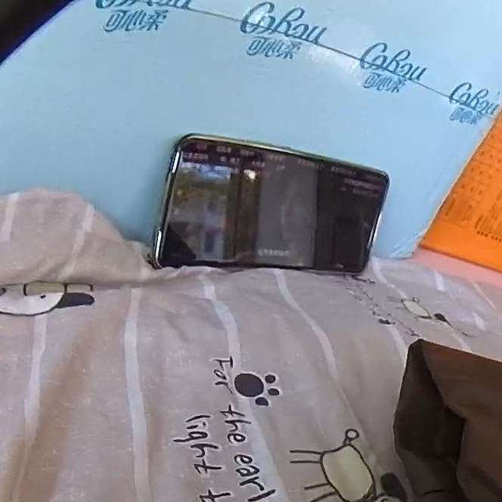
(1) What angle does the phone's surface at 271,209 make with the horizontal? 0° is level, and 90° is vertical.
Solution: 65°
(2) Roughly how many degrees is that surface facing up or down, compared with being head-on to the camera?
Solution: 0°
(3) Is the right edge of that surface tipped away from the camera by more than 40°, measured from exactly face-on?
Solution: no
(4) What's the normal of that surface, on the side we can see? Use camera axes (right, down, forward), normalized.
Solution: (0.48, 0.05, -0.88)
